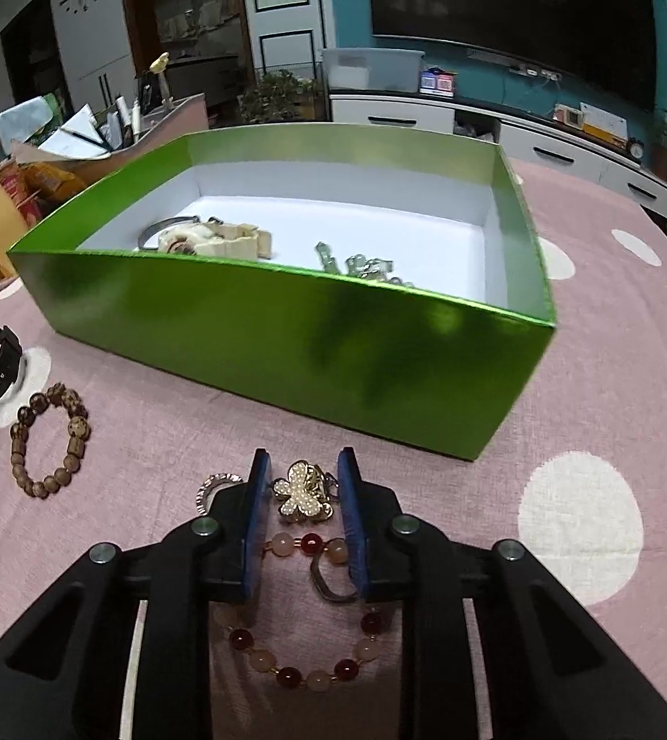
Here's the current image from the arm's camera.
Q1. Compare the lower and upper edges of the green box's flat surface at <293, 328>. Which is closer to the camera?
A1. Upper.

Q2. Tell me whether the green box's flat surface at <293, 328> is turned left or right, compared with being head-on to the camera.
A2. Left.

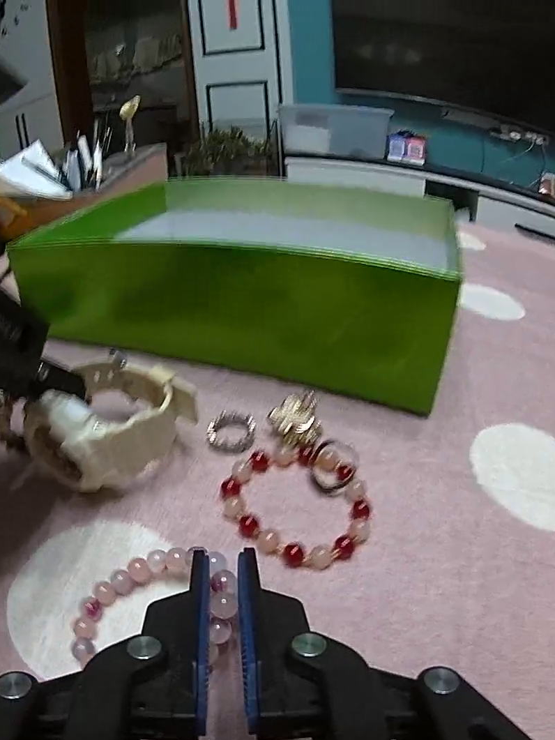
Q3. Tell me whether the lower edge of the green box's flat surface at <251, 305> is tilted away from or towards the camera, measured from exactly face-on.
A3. Away.

